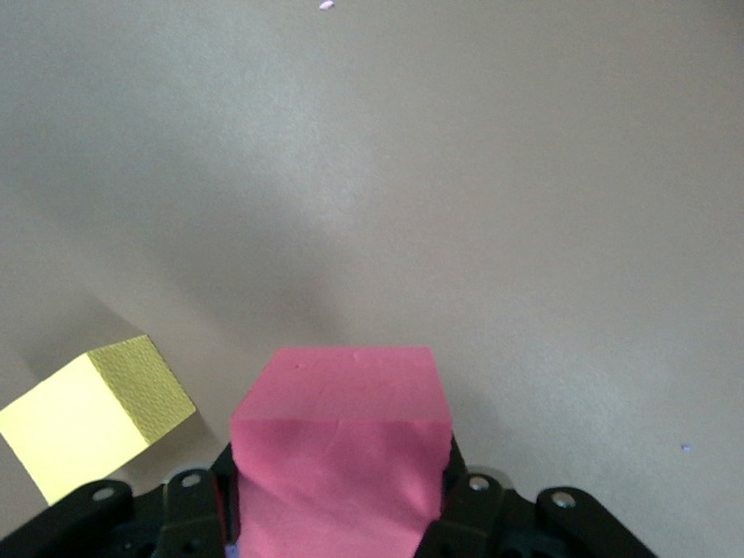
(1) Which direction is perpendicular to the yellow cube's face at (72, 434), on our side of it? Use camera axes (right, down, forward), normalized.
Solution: x=-0.04, y=0.02, z=-1.00
